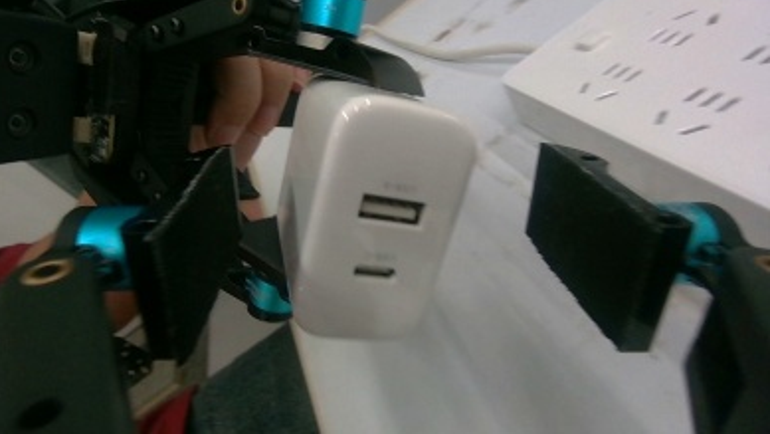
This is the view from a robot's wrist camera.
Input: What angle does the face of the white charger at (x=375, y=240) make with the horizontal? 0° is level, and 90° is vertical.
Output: 75 deg
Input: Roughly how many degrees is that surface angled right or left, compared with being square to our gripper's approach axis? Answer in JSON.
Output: {"direction": "right", "degrees": 5}
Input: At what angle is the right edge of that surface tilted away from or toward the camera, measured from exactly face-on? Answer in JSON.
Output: {"direction": "away", "degrees": 9}
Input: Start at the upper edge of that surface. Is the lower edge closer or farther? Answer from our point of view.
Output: Farther
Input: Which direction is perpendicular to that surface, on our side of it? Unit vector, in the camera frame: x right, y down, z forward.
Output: x=0.16, y=0.34, z=-0.93
